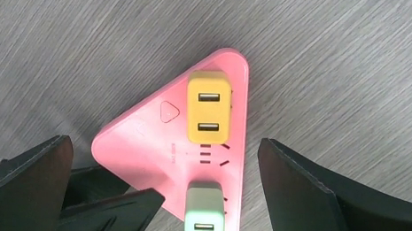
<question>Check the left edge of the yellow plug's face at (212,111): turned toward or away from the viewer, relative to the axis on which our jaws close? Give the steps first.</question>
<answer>Normal (right, down, forward): x=-0.09, y=0.34, z=-0.94
Line between the fingertips: x=0.99, y=0.01, z=0.11
Result: away</answer>
